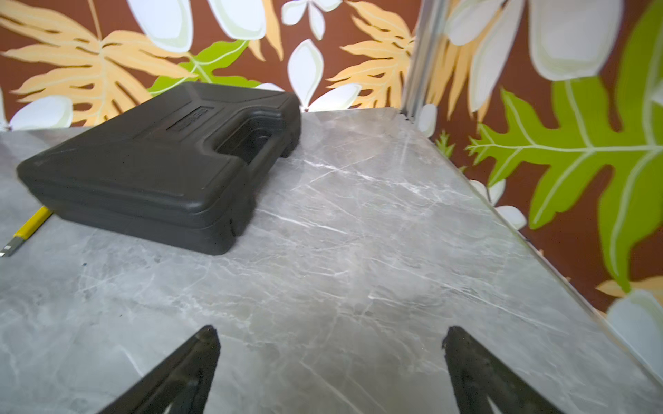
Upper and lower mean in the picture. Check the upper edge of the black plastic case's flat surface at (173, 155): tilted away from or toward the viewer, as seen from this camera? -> Away.
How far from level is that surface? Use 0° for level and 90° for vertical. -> 1 deg.
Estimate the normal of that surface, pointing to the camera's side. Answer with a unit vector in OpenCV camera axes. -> x=0.02, y=-0.72, z=-0.69
